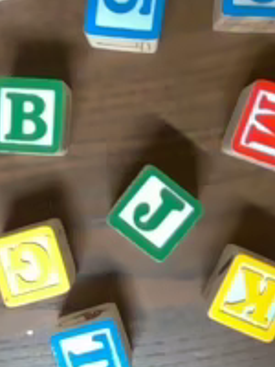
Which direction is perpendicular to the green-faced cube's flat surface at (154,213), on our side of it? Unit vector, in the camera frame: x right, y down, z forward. x=-0.02, y=0.04, z=-1.00
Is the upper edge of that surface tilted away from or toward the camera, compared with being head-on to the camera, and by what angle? 5° toward the camera
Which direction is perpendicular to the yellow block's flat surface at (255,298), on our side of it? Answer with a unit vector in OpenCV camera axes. x=-0.01, y=0.05, z=-1.00
